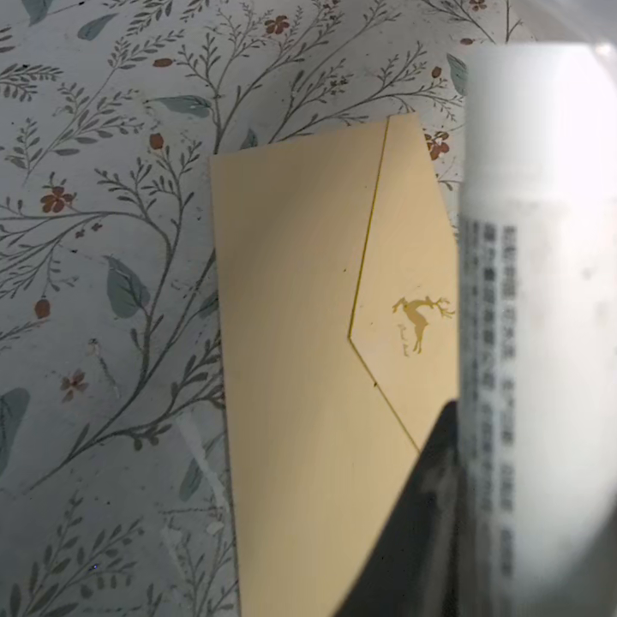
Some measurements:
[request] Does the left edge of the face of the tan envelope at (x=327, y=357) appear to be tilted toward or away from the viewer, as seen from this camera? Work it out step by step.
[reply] Normal (right, down, forward): x=-0.18, y=-0.31, z=-0.93
Result: away from the viewer
